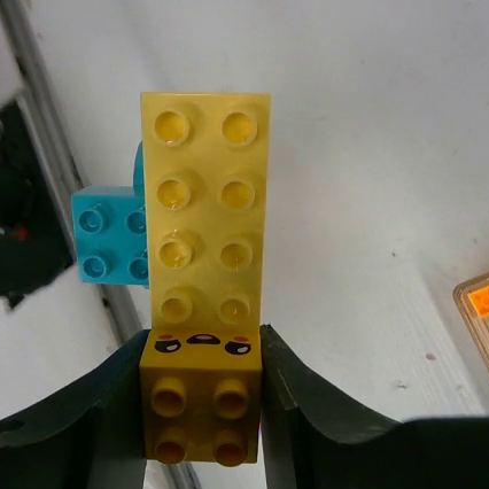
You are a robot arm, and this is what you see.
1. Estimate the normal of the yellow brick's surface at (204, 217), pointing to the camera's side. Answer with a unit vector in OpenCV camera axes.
(0.06, 0.24, -0.97)
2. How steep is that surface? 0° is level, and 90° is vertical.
34°.
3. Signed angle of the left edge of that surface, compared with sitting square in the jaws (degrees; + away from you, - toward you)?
-1
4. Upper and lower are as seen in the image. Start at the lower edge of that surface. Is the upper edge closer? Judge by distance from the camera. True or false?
True.
